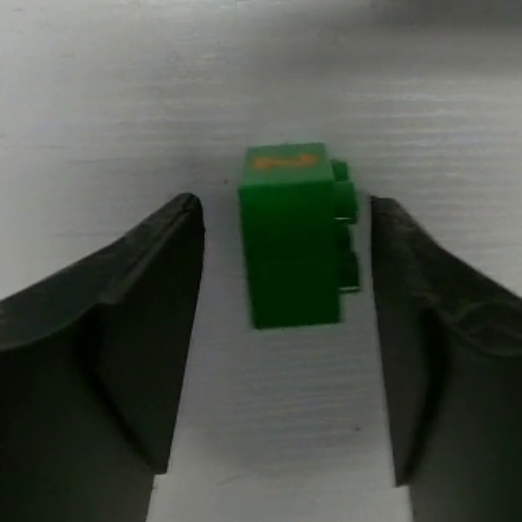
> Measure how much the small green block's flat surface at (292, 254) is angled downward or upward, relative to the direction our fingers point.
37 degrees upward
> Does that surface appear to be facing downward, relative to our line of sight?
yes
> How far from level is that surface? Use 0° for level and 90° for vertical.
2 degrees
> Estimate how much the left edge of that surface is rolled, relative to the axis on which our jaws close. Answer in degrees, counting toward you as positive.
1
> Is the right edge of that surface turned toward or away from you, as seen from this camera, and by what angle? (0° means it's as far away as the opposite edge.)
2 degrees toward me
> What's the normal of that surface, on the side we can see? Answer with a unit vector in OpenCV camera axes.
x=-0.07, y=0.42, z=-0.91
